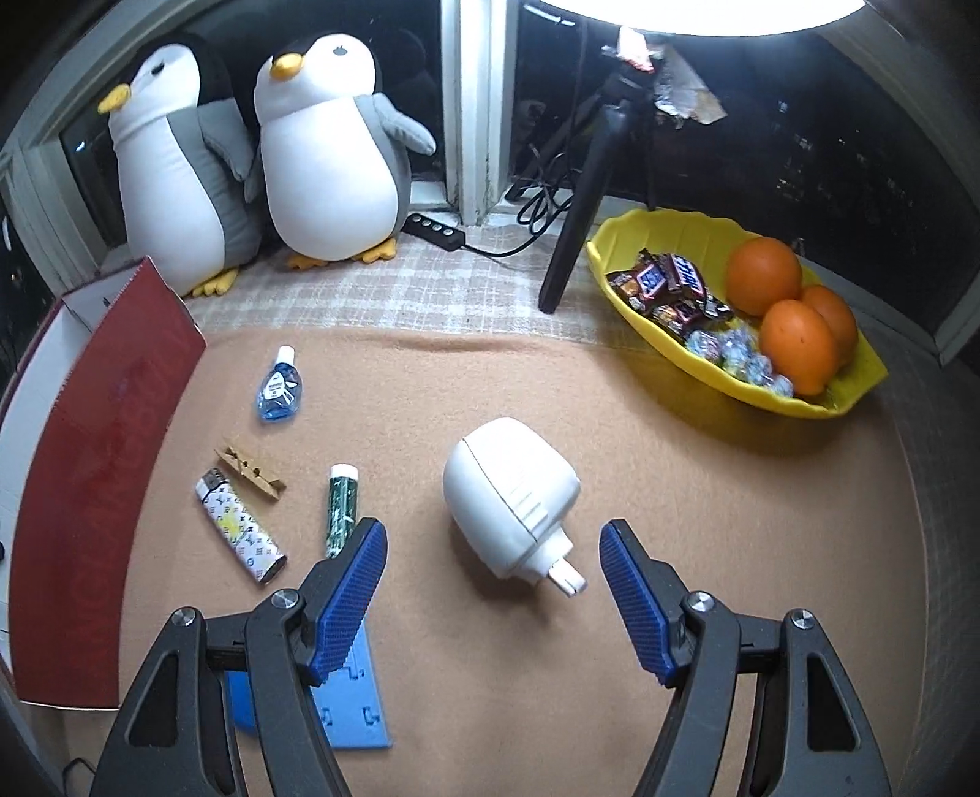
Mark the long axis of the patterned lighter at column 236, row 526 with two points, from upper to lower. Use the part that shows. column 202, row 474 and column 274, row 576
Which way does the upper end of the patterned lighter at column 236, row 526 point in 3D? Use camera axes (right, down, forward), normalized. x=-0.79, y=-0.52, z=0.32
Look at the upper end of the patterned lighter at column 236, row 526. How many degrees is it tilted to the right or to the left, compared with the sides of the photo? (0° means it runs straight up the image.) 35° left
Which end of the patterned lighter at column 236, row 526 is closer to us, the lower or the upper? Lower
